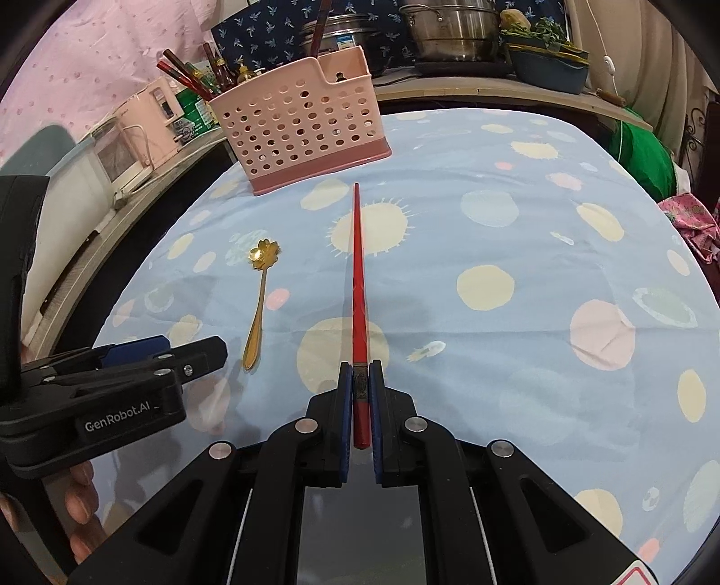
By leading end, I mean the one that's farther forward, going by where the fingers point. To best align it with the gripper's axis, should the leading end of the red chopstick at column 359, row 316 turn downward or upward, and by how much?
Turn it down by 30 deg
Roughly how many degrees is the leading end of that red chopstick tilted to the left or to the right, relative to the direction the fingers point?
Left by 2 deg
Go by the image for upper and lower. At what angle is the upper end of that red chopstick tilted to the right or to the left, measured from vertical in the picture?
Left by 1 deg
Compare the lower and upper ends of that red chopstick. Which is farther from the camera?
Upper
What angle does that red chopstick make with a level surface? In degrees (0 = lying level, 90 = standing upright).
6 deg
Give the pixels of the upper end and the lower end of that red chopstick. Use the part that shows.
column 356, row 182 and column 362, row 448
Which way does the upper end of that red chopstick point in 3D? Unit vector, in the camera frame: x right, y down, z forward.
x=-0.02, y=-0.68, z=0.73
